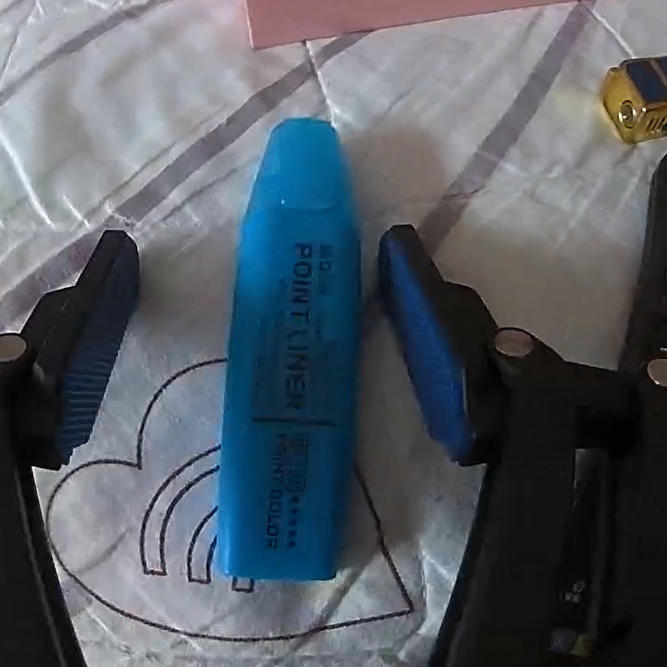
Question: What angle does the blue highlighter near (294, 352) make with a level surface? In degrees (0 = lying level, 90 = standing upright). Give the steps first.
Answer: Ends: upper (305, 118); lower (276, 580)
Axis, lower to upper (right, down, forward): x=0.02, y=-0.97, z=0.24
Up: x=0.02, y=-0.34, z=-0.94
Result: 6°

